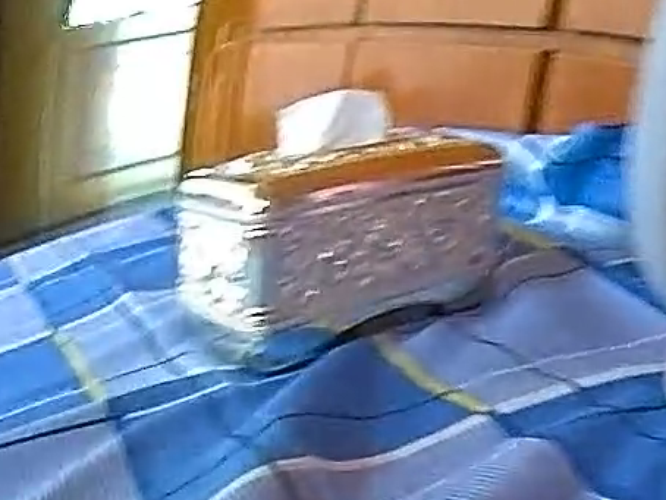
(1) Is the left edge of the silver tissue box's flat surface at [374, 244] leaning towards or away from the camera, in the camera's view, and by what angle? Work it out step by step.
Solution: Normal (right, down, forward): x=0.50, y=0.18, z=-0.85
Result: 33 degrees towards.
